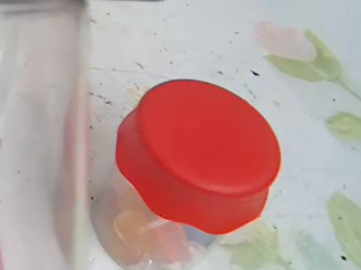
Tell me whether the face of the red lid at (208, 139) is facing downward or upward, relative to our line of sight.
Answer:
Upward
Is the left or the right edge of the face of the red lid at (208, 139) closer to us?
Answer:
The left edge
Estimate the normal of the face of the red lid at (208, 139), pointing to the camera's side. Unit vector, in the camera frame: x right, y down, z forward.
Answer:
[0.33, -0.55, -0.76]
